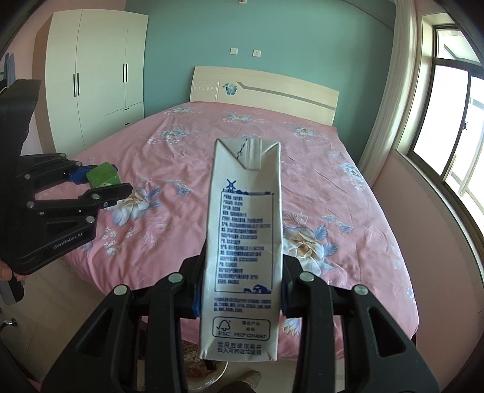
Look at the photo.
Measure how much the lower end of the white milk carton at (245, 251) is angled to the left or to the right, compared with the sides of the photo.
Left by 2 degrees.
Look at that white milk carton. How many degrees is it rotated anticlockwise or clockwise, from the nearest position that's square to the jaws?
Clockwise by 3 degrees.
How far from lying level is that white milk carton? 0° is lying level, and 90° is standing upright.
30 degrees.
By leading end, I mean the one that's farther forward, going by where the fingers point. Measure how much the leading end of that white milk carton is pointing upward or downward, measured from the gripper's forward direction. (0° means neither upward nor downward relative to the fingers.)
Up by 54 degrees.
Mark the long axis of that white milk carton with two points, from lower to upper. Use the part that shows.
(239, 362) and (248, 137)
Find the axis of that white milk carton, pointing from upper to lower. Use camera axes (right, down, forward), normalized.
(-0.04, 0.93, -0.38)
